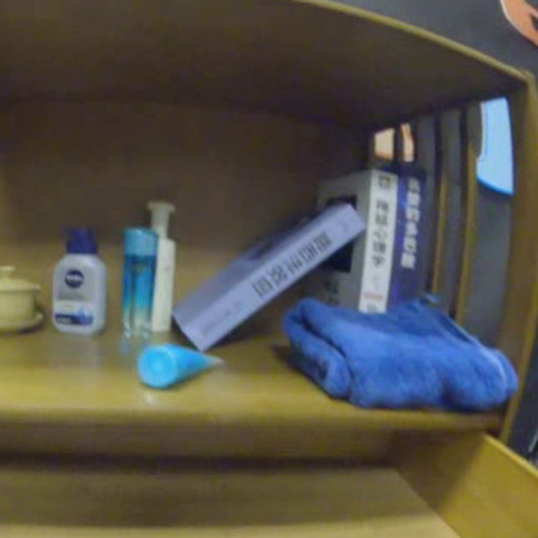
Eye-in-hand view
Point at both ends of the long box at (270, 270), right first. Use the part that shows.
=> (362, 209) and (180, 333)
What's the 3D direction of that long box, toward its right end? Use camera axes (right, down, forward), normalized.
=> [0.77, -0.63, 0.10]
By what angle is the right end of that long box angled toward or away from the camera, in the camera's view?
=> 6° away from the camera
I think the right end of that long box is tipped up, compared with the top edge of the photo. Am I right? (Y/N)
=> Y
